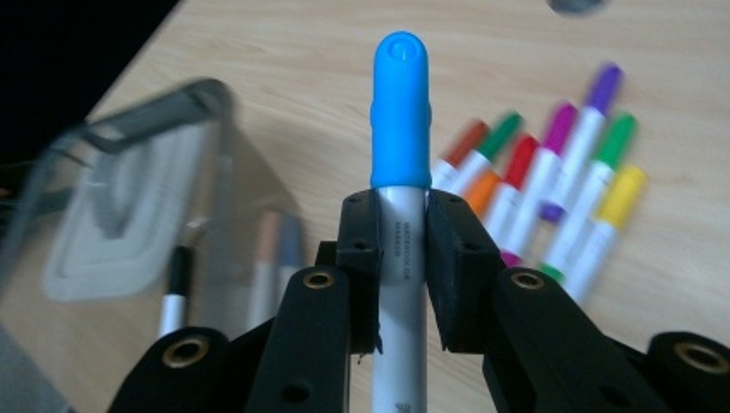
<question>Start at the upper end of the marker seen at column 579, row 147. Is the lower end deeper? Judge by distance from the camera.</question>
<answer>no</answer>
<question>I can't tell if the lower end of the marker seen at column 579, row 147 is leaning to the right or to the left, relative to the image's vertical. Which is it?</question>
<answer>left</answer>
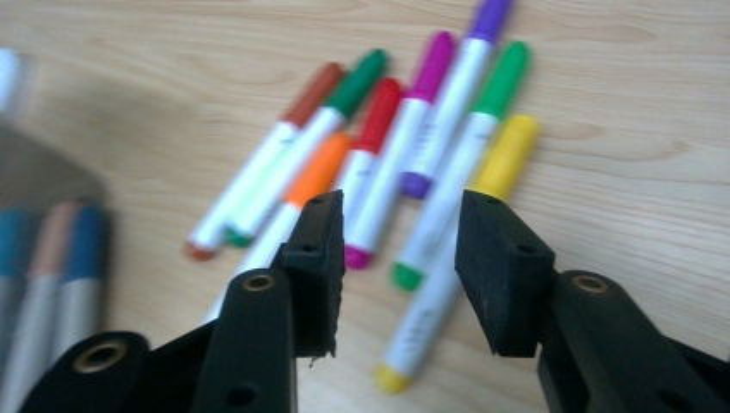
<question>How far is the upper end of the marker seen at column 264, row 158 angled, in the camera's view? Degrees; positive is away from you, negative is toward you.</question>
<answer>4</answer>
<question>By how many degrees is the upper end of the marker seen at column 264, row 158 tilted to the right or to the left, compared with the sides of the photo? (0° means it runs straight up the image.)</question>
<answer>38° right</answer>
